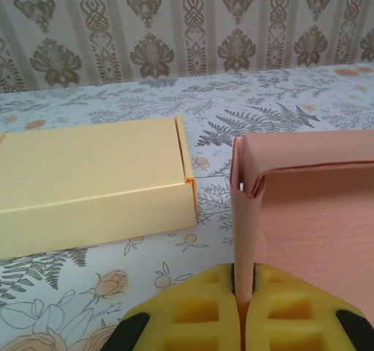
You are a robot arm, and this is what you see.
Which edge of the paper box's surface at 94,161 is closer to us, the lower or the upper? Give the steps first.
Normal (right, down, forward): [-0.09, -0.78, -0.62]
Result: the lower edge
